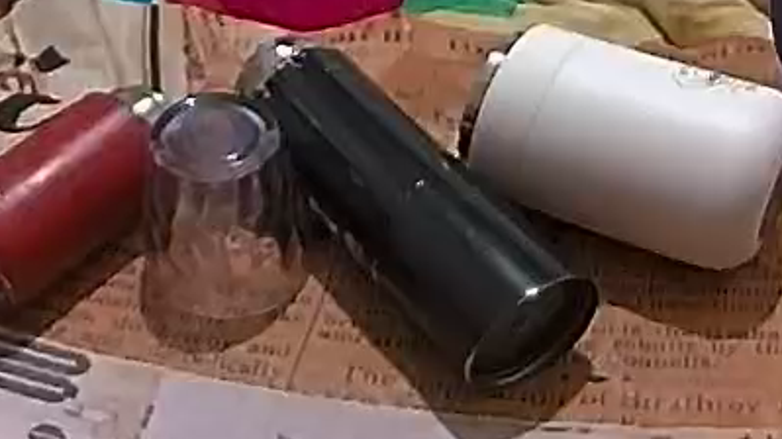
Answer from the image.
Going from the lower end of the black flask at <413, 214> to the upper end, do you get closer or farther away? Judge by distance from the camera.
Farther away.
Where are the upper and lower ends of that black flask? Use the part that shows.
<277, 55> and <552, 368>
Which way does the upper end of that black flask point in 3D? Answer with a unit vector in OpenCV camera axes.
x=-0.52, y=-0.64, z=0.57
